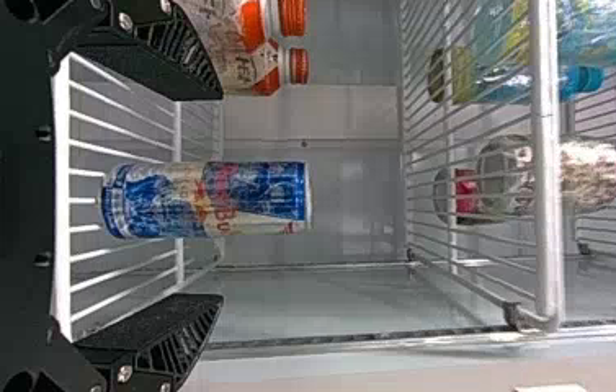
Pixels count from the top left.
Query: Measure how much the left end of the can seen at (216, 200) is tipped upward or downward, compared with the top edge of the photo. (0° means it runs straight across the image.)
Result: 3° downward
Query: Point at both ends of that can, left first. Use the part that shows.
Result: (102, 205) and (310, 195)
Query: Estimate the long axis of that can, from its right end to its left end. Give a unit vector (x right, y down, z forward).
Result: x=-1.00, y=0.05, z=0.02
